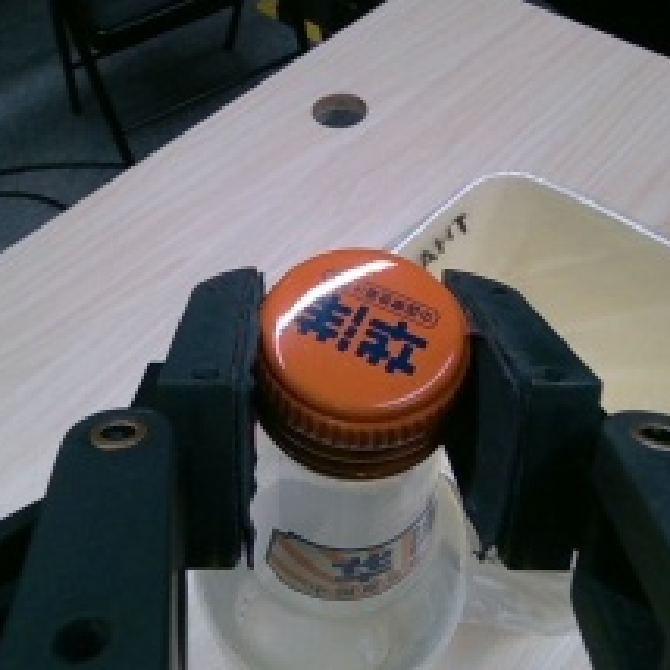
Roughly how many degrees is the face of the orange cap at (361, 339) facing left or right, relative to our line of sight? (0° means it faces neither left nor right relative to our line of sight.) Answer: right by 5 degrees
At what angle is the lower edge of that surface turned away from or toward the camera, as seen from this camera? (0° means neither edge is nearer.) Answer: toward by 40 degrees
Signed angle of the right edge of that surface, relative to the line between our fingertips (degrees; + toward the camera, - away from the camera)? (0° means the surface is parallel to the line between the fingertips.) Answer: 0
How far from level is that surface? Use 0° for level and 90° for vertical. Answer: 8 degrees
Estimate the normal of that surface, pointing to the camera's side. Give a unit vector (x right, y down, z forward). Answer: x=0.04, y=-0.64, z=-0.77
